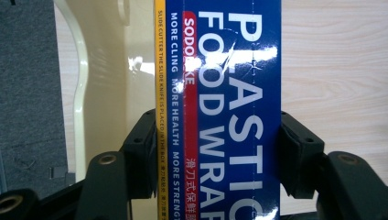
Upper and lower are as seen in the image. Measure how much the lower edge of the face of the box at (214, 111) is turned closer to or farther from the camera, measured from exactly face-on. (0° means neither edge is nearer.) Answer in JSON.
{"direction": "farther", "degrees": 2}
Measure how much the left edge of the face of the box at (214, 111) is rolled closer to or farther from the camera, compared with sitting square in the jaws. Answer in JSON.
{"direction": "closer", "degrees": 4}
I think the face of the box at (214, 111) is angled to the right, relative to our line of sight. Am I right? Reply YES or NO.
YES
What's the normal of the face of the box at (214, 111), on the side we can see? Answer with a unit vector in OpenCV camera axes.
x=0.08, y=0.03, z=-1.00
